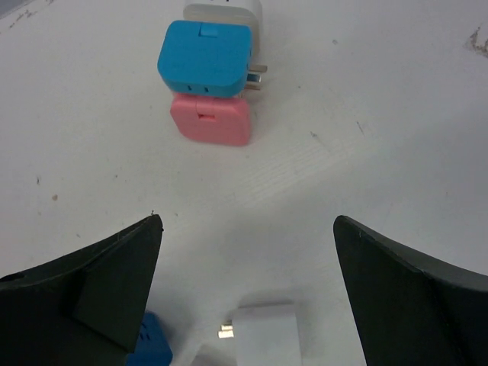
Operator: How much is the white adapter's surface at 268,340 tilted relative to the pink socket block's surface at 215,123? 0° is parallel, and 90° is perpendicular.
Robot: 77°.
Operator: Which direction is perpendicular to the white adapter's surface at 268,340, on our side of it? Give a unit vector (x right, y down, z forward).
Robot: [-0.15, -0.09, -0.99]
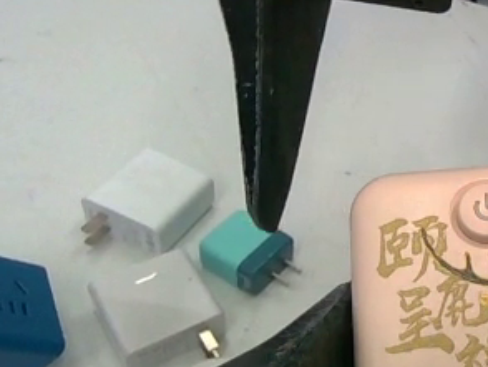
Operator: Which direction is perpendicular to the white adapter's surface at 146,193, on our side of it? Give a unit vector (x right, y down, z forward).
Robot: [0.00, -0.66, -0.75]
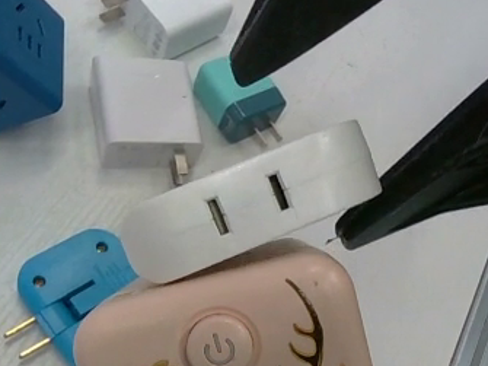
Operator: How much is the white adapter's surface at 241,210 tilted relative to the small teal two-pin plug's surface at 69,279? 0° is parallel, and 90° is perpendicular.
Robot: 32°.
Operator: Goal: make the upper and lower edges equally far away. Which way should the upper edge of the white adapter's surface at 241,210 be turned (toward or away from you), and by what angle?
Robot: Turn it 1° toward me.
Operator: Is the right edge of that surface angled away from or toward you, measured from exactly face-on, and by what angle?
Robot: 0°.
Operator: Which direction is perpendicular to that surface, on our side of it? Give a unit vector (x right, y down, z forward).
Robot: [0.00, -0.06, -1.00]
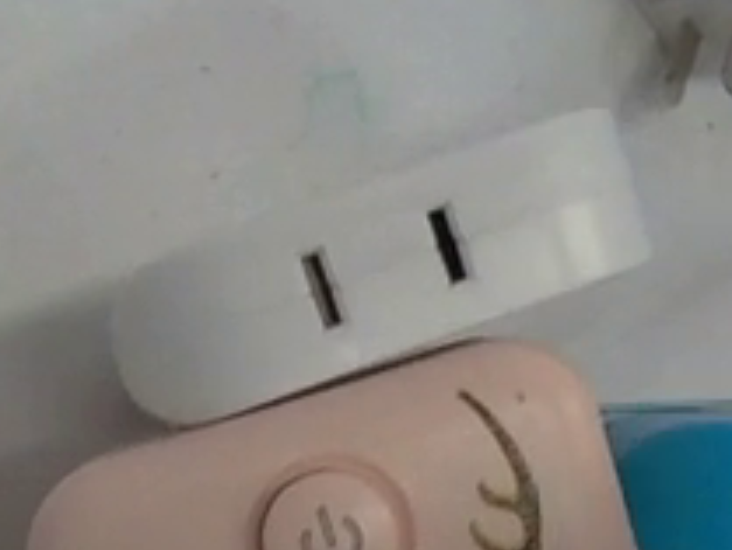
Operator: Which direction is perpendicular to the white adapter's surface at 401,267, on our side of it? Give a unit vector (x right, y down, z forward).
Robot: [0.16, -0.18, -0.97]
